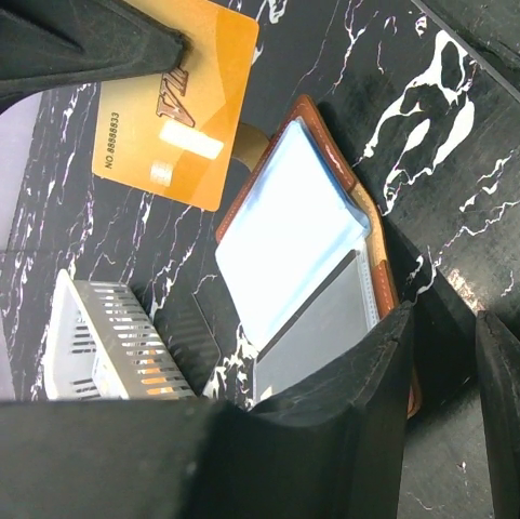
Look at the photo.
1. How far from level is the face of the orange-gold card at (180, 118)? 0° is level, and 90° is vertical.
48 degrees
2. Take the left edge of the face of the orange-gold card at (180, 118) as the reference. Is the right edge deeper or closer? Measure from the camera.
closer
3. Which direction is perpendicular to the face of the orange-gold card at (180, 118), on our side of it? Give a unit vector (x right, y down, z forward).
[-0.27, 0.37, -0.89]
